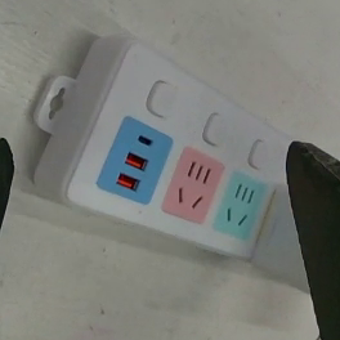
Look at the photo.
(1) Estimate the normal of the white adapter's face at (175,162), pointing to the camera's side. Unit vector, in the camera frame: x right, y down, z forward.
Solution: [0.65, 0.23, -0.72]
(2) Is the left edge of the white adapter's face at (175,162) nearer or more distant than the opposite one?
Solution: Nearer
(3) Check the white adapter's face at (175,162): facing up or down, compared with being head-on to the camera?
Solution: Down
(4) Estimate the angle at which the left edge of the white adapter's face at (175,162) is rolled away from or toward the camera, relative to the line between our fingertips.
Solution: 41° toward the camera
